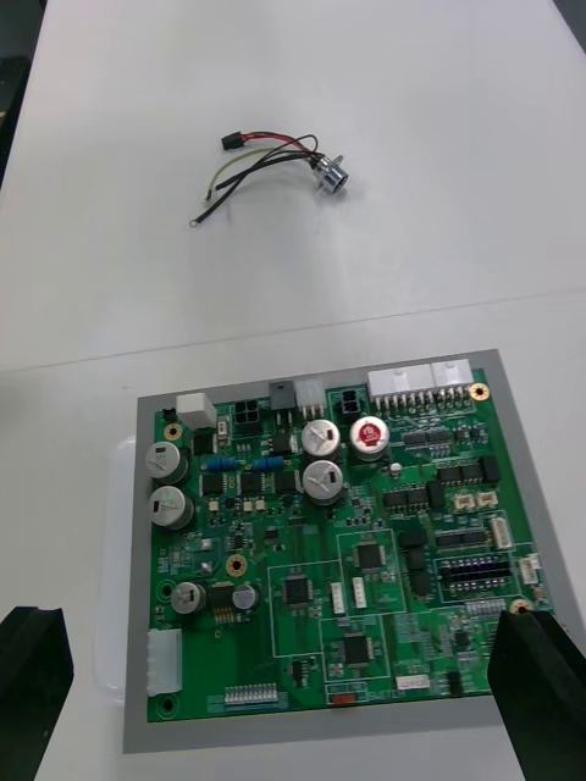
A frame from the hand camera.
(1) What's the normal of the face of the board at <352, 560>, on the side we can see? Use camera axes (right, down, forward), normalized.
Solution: (-0.12, -0.40, -0.91)
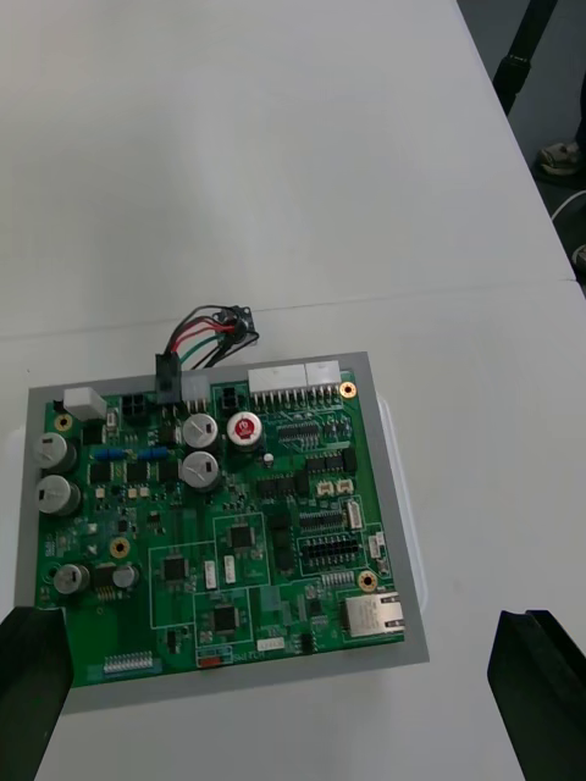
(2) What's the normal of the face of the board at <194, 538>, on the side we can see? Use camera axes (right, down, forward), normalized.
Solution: (0.02, -0.36, -0.93)
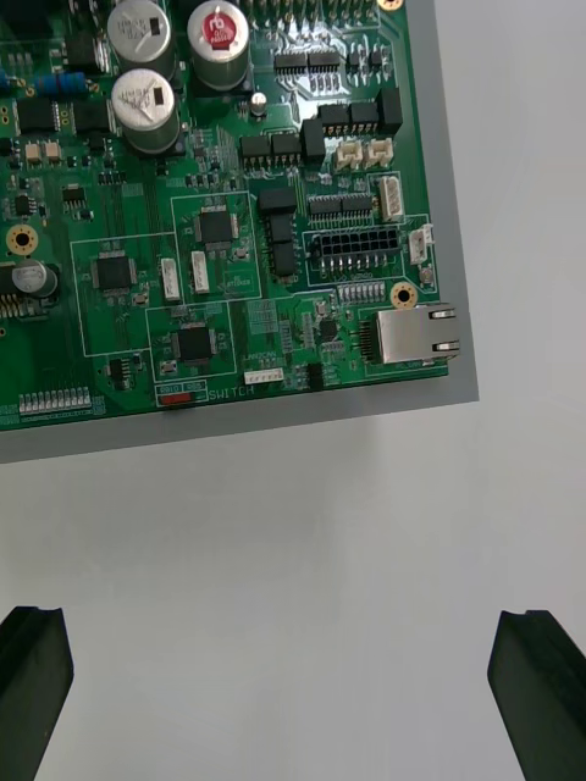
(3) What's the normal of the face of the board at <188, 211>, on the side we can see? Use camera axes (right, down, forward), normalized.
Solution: (0.10, 0.02, -0.99)
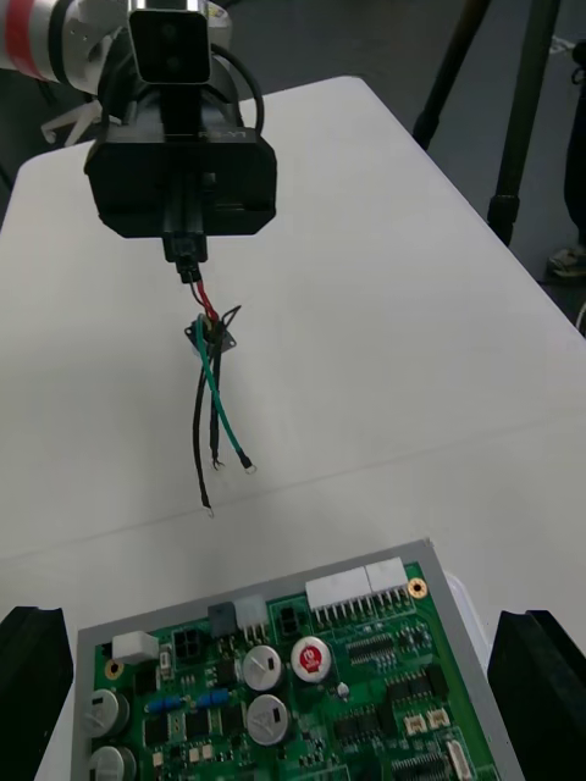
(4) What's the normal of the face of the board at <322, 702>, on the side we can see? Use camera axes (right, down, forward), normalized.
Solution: (-0.14, -0.57, -0.81)
